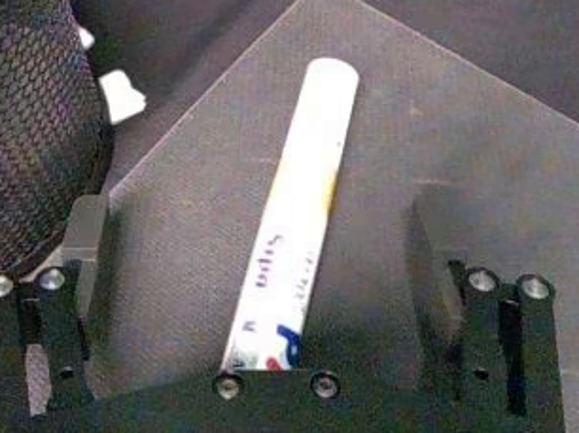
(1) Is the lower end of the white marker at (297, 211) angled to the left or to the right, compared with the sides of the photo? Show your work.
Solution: Ends: lower (253, 379); upper (336, 59)
Result: to the left
